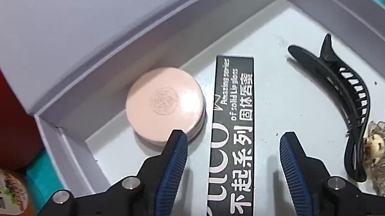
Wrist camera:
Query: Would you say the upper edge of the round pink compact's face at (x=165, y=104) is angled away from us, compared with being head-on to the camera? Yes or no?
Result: Yes.
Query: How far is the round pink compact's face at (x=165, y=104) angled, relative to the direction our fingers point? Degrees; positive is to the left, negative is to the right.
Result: -3
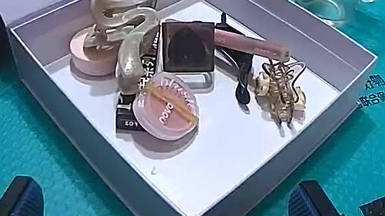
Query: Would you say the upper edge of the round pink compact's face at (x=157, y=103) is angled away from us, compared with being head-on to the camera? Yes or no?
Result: Yes.
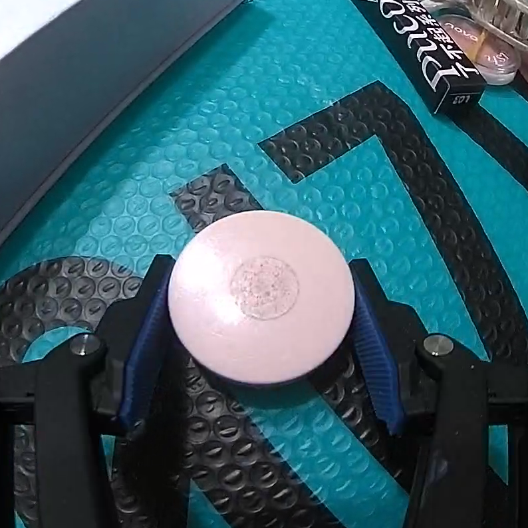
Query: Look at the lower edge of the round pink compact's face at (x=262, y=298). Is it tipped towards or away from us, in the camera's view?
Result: Towards.
